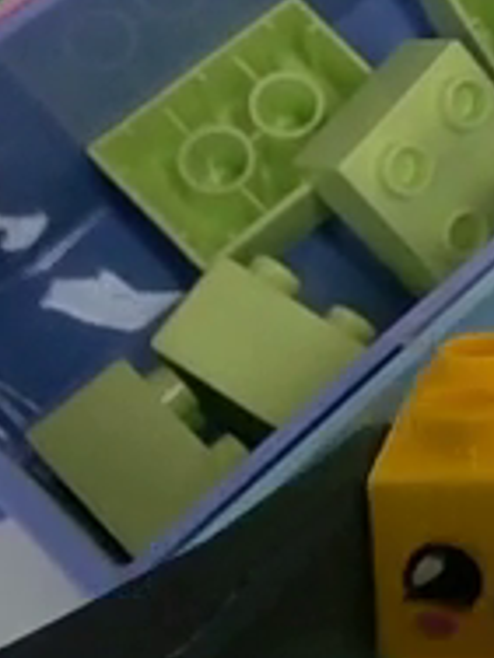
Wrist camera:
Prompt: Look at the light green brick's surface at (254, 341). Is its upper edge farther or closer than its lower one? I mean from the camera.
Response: Farther

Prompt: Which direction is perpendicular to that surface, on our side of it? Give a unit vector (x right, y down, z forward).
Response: x=-0.05, y=-0.30, z=-0.95

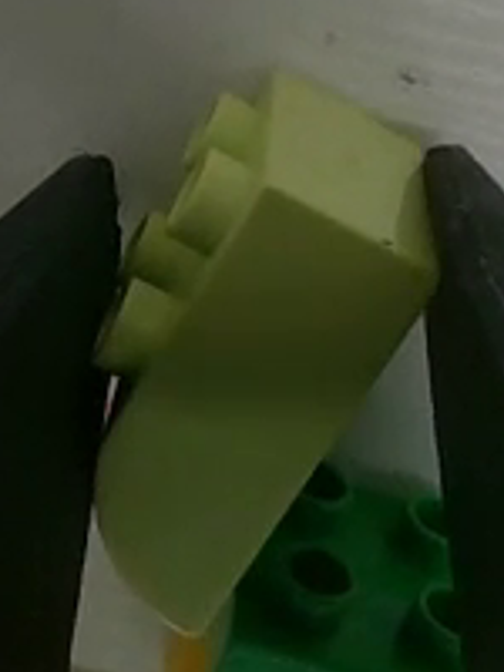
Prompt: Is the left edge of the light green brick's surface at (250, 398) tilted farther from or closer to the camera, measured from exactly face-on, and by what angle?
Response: Farther by 1 degree

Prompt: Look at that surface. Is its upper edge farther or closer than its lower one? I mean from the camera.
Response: Closer

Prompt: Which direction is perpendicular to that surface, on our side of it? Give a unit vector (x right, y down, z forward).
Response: x=-0.01, y=0.48, z=-0.88

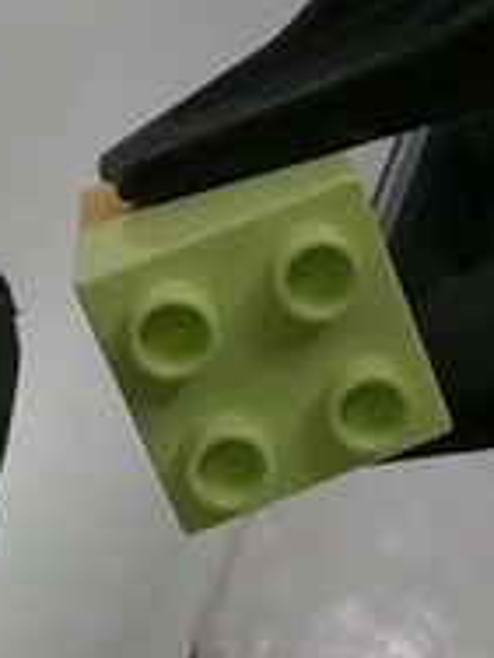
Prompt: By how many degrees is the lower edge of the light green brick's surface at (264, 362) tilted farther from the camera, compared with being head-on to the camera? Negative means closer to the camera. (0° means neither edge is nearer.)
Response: 18

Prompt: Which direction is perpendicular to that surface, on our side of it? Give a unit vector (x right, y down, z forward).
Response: x=0.12, y=0.29, z=-0.95

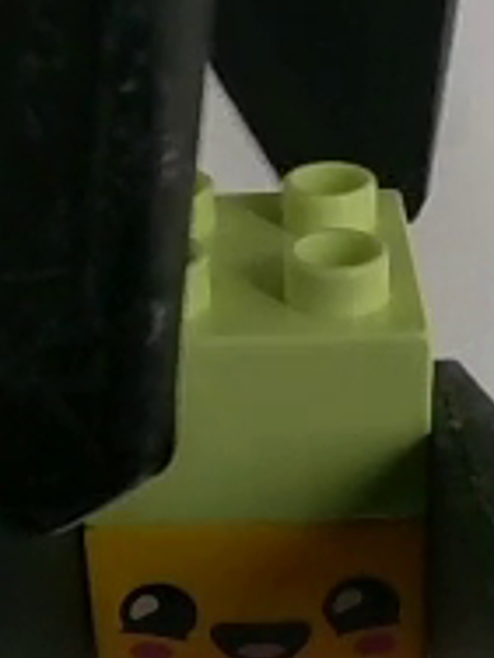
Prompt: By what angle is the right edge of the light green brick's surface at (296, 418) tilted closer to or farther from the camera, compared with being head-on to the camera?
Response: Farther by 2 degrees

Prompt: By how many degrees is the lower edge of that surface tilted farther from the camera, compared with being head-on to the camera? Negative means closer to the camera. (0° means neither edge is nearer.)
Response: 32

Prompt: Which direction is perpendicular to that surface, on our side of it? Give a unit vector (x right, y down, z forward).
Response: x=0.00, y=0.48, z=-0.88

